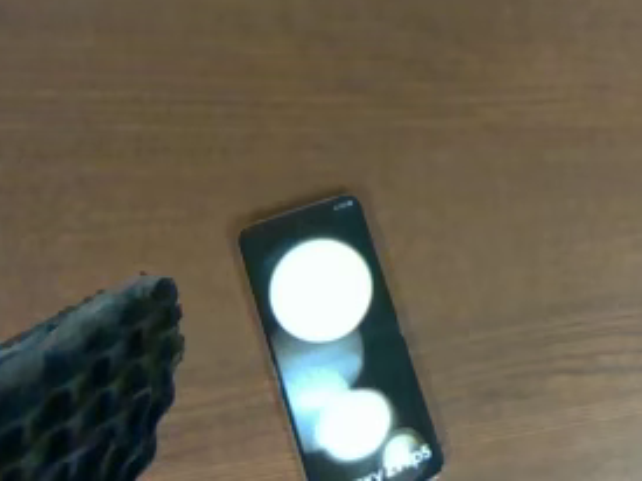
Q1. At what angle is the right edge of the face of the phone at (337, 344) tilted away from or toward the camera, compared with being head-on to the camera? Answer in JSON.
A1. {"direction": "away", "degrees": 6}

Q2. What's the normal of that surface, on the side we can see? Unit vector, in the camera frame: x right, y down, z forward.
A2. [0.09, -0.12, -0.99]

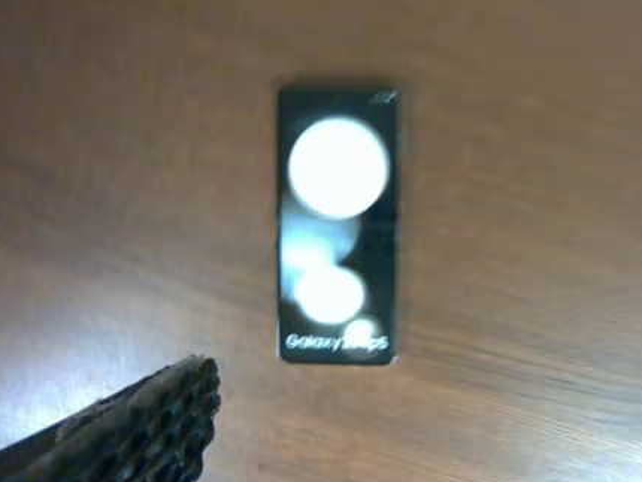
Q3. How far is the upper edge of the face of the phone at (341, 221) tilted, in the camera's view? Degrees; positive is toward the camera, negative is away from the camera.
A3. 5

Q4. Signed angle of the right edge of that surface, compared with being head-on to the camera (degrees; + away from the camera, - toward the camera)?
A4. -8

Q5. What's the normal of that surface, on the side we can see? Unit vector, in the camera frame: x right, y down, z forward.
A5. [-0.18, 0.13, -0.98]

